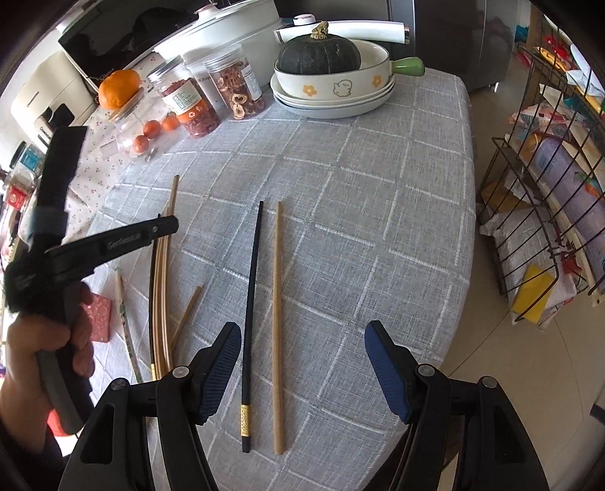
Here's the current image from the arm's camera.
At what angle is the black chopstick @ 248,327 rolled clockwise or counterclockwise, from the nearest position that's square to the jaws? Clockwise by 2°.
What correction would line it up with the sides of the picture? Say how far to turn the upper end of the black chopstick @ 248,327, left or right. Turn it left by 3°.
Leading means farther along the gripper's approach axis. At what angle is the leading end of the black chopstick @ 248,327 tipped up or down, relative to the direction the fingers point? Up by 57°.
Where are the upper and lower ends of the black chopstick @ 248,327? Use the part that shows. 261,200 and 246,452
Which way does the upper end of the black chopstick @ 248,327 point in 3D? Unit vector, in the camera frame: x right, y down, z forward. (0.03, -0.92, 0.40)
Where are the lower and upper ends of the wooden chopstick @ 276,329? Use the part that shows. 280,454 and 279,201
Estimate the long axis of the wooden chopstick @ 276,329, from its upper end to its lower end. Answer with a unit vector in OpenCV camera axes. (0.02, 0.92, -0.40)
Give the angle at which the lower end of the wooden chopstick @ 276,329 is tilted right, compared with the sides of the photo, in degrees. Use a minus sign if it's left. 0
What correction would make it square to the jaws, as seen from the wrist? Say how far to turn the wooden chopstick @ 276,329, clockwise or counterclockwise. Turn it clockwise by 1°.
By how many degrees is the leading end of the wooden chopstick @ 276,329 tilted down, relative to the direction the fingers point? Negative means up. -57
